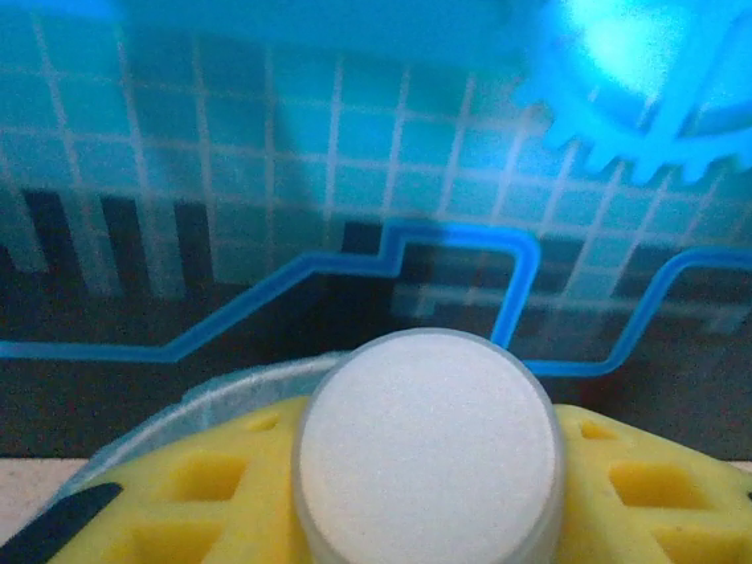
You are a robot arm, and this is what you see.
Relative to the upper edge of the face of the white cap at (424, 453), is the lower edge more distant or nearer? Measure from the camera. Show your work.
Normal (right, down, forward): x=-0.03, y=-0.64, z=-0.77
Result: Nearer.
